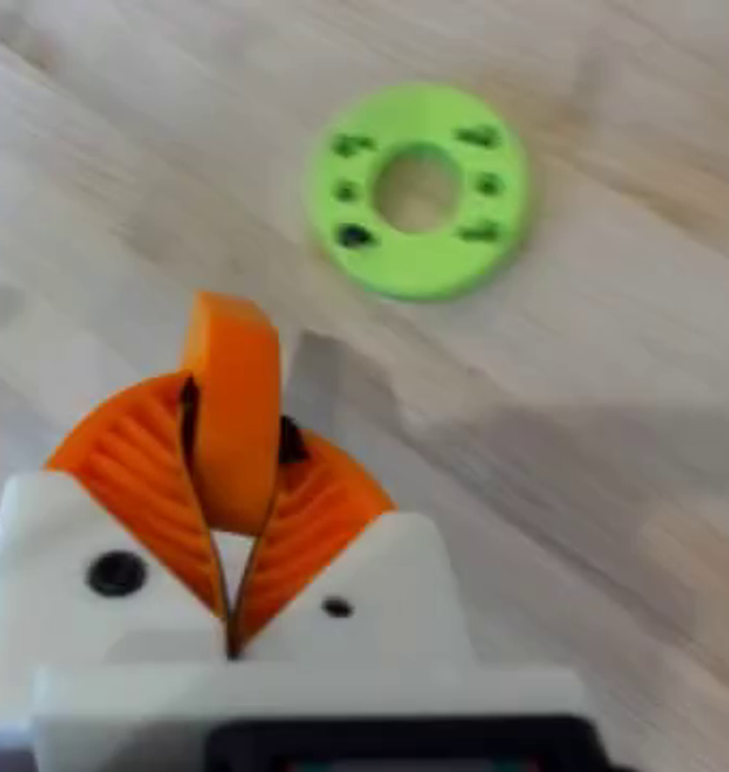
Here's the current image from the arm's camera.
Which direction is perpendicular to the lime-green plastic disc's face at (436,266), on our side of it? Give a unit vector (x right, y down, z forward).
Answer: (-0.08, -0.04, -1.00)
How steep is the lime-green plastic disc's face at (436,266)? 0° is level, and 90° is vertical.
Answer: 1 degree.
